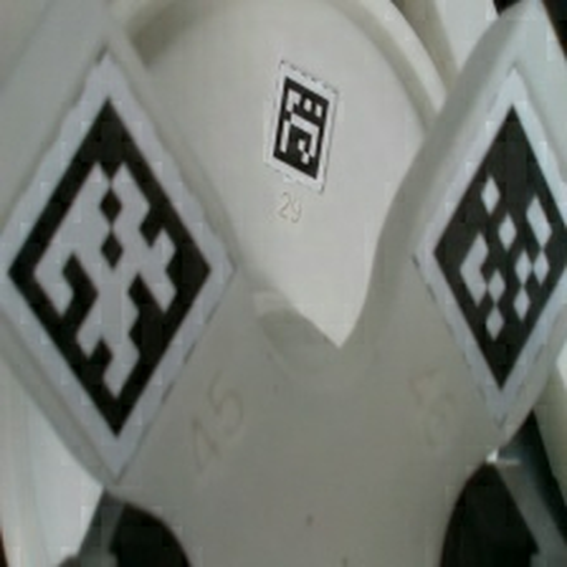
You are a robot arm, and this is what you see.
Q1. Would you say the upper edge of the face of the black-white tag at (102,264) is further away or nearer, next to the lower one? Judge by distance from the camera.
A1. Nearer

